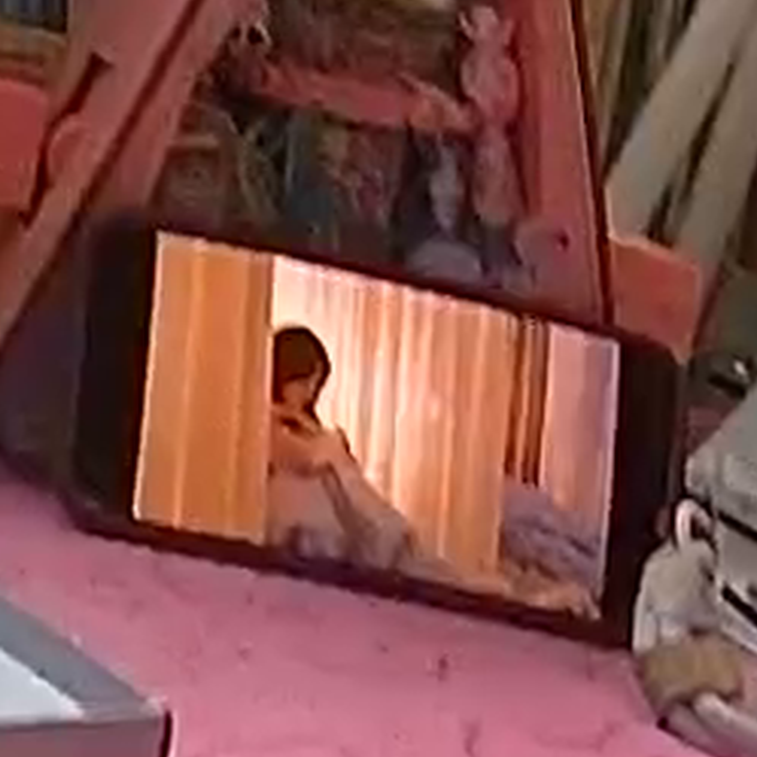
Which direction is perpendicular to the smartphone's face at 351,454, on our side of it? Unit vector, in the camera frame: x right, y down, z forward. (0.33, -0.21, -0.92)
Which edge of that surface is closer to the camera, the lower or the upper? The lower edge
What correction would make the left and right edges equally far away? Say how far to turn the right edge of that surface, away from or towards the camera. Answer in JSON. {"turn": "towards", "degrees": 19}
